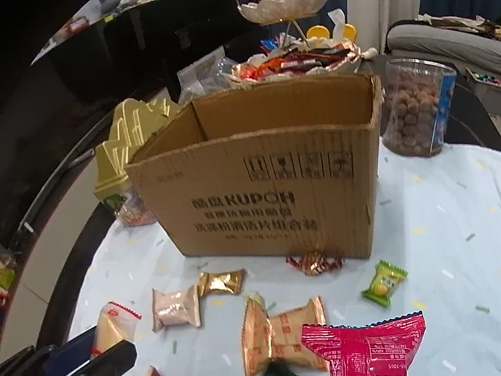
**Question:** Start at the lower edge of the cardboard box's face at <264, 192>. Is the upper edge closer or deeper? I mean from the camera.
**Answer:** Closer

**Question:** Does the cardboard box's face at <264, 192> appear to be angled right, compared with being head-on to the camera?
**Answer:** No

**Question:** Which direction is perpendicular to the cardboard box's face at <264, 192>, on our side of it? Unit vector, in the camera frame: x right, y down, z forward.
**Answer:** x=-0.31, y=0.65, z=-0.69

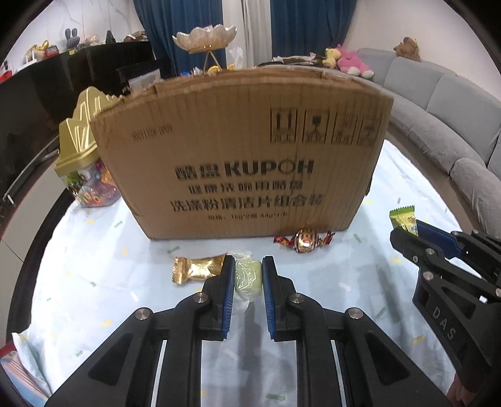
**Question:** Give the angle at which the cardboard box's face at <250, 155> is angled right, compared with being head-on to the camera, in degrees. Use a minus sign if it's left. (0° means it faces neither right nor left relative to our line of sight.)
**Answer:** 2

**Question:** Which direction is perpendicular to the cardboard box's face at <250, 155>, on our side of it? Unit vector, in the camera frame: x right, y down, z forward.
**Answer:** x=0.02, y=0.70, z=-0.71

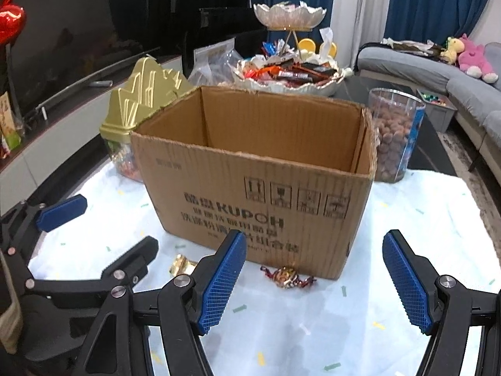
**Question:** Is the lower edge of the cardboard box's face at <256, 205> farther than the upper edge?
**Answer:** Yes

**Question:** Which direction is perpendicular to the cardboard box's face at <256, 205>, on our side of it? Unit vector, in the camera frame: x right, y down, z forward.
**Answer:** x=-0.38, y=0.63, z=-0.68

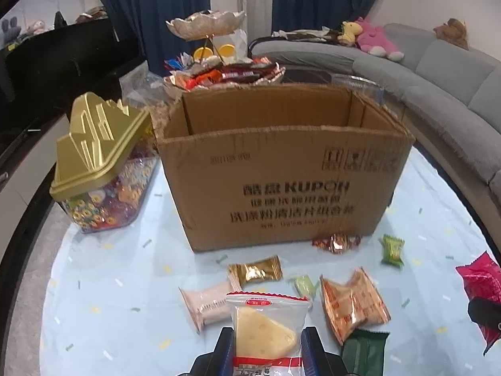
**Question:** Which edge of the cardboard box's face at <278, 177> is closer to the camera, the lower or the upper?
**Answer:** The upper edge

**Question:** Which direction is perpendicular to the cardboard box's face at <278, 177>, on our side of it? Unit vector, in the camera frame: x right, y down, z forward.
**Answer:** x=0.08, y=0.63, z=-0.77

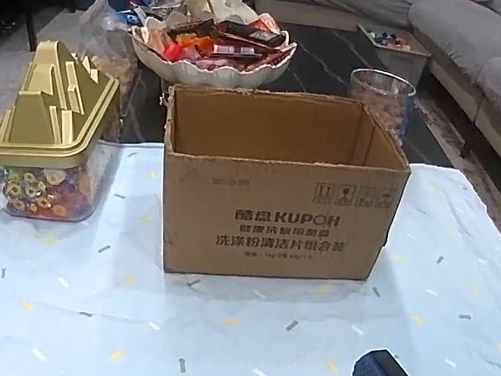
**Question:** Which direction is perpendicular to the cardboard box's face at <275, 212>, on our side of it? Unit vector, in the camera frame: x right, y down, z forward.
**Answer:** x=0.05, y=0.60, z=-0.79

